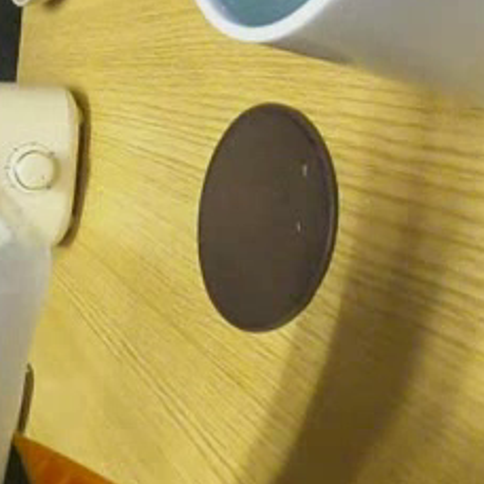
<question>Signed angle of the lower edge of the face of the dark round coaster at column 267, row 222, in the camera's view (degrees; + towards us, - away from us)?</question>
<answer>6</answer>
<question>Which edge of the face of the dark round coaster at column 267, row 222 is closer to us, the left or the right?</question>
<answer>the right edge</answer>
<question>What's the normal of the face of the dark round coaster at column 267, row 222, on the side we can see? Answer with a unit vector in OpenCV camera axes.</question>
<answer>x=-0.85, y=-0.05, z=-0.53</answer>
